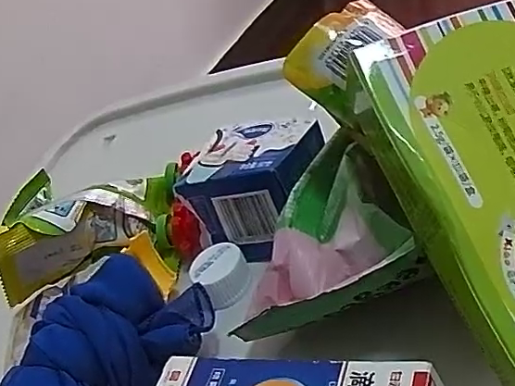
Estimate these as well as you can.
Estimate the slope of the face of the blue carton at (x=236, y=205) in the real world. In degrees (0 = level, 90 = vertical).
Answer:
80°
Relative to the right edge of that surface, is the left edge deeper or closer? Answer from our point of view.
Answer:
Deeper
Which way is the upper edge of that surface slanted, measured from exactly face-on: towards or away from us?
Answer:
Towards
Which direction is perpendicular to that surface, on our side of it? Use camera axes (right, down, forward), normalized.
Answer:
(-0.48, 0.48, -0.74)
